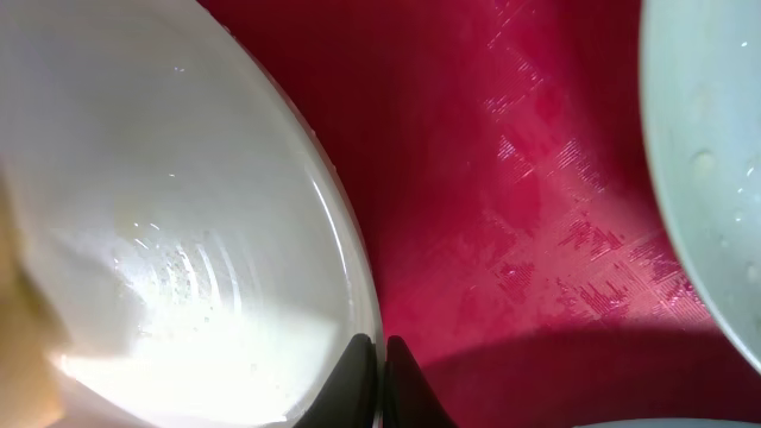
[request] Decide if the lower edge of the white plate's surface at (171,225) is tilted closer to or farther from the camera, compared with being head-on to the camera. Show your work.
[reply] Normal (right, down, forward): x=-0.22, y=0.36, z=-0.91
Result: Farther from the camera.
